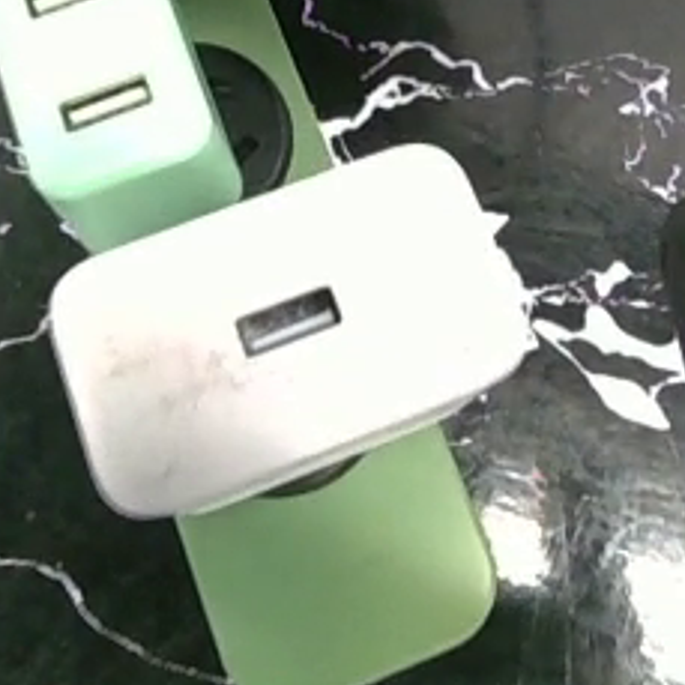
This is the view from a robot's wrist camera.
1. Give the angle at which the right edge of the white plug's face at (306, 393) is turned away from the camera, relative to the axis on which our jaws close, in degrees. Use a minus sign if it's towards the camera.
-2
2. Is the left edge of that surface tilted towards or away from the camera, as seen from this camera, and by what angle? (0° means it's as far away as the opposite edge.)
3 deg away
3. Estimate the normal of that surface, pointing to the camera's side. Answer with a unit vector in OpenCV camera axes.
[-0.02, -0.04, -1.00]
